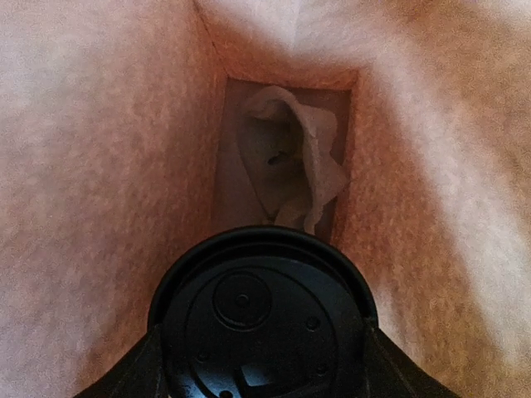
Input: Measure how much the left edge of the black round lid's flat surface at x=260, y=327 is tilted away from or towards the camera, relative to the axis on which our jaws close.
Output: 2 deg away.
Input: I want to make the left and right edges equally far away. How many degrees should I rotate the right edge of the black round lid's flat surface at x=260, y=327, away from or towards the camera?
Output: Turn it 2 deg away from the camera.
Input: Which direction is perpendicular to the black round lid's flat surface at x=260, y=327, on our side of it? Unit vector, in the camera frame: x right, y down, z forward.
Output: [-0.01, -0.33, -0.94]
